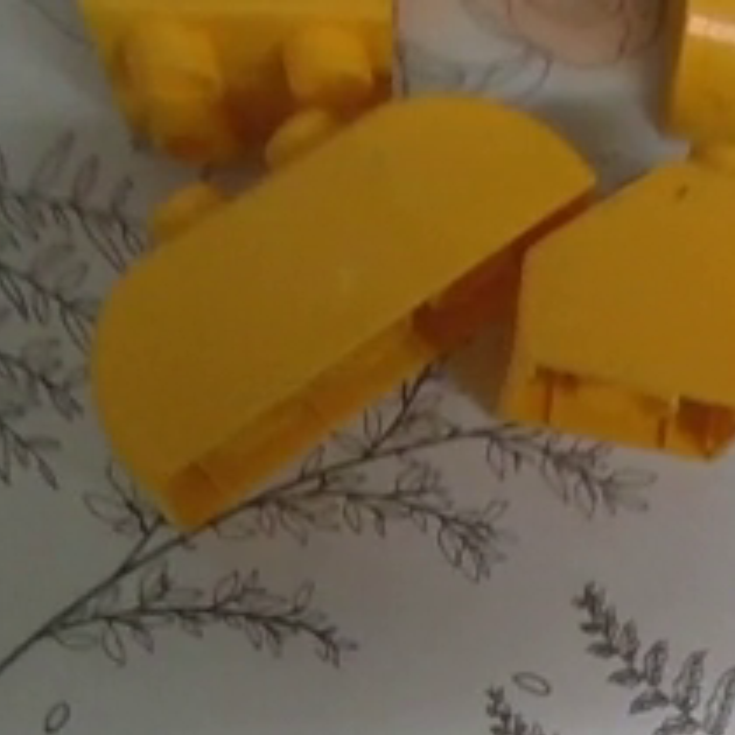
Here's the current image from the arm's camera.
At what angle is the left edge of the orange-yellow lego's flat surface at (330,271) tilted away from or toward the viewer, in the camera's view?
away from the viewer by 1 degree
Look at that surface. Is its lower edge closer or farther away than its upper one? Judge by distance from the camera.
closer
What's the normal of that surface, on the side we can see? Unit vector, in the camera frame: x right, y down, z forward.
x=0.00, y=-0.28, z=-0.96
